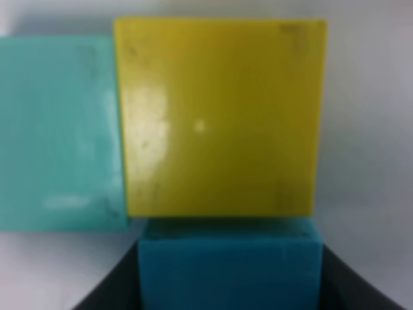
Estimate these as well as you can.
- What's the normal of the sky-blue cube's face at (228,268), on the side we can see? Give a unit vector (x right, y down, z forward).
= x=-0.01, y=0.27, z=-0.96
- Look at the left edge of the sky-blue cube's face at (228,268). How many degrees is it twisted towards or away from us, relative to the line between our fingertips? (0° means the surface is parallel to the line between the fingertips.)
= away from us by 1 degree
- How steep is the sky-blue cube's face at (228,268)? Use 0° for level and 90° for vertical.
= 3 degrees
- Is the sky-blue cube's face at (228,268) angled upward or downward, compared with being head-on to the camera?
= downward
